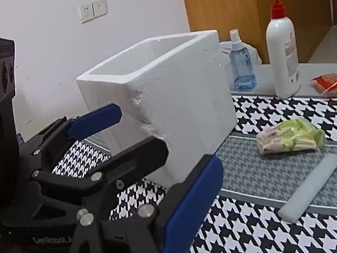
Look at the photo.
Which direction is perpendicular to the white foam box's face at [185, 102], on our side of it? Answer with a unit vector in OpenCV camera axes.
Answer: [0.66, 0.12, -0.74]
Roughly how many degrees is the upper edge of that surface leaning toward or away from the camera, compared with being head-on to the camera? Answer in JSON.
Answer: {"direction": "toward", "degrees": 6}
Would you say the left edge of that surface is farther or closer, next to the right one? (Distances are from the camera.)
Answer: closer
